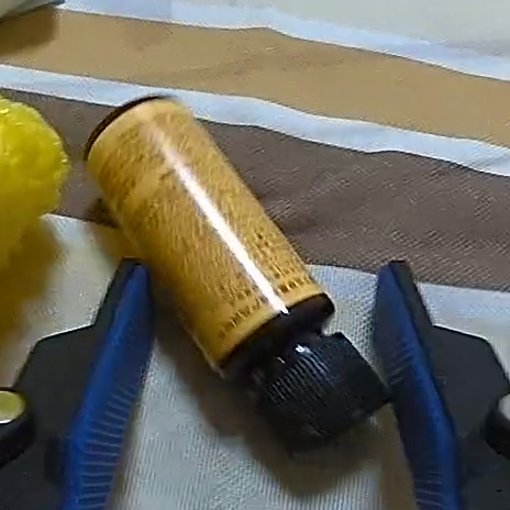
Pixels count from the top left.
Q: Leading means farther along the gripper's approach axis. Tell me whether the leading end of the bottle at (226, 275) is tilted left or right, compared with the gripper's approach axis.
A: Left
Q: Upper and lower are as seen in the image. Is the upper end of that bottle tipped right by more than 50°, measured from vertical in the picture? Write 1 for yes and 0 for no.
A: 0
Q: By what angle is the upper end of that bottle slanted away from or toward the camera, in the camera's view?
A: Away from the camera by 19°
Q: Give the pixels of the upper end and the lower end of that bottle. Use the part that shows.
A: (113, 110) and (344, 435)
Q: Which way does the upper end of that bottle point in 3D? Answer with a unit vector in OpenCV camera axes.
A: x=-0.56, y=-0.77, z=0.30
